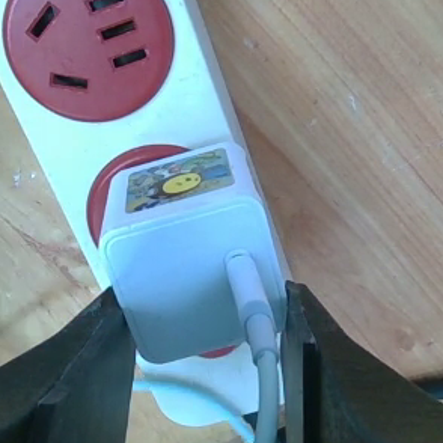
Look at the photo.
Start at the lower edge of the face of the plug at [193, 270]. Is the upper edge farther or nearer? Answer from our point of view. nearer
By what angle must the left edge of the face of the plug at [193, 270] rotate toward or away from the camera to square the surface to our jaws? turn it 9° away from the camera
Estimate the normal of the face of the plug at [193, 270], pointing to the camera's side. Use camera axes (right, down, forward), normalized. (0.13, 0.38, -0.92)
